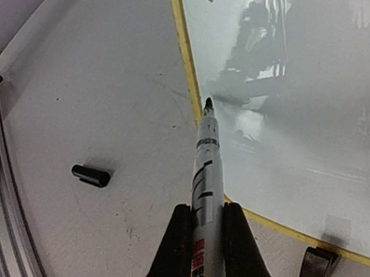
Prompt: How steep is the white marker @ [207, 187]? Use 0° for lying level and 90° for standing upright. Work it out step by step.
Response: Ends: upper [208, 98]; lower [207, 276]
Axis, lower to upper (right, down, forward): [0.07, -0.65, 0.76]
Up: [-0.51, -0.31, -0.80]
Result: 27°

